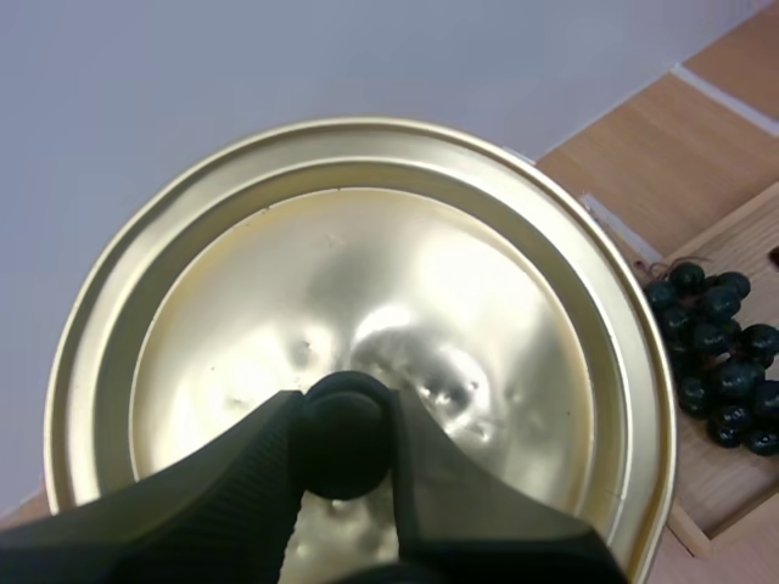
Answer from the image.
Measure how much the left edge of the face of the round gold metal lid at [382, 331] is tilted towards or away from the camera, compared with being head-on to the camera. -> 5 deg away
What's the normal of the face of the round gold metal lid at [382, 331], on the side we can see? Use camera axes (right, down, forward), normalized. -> x=-0.07, y=-0.10, z=-0.99
